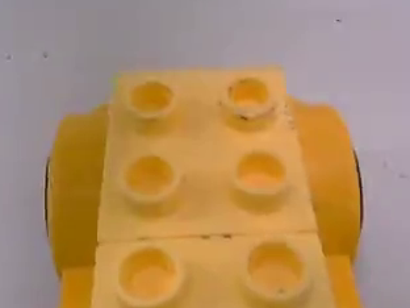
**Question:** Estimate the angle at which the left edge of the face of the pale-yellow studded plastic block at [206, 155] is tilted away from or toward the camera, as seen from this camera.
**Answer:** 2 deg away from the camera

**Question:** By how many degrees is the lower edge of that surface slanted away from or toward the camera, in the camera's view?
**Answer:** 38 deg toward the camera

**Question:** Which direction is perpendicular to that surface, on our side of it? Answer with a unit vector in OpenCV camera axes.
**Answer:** (-0.03, -0.62, -0.78)

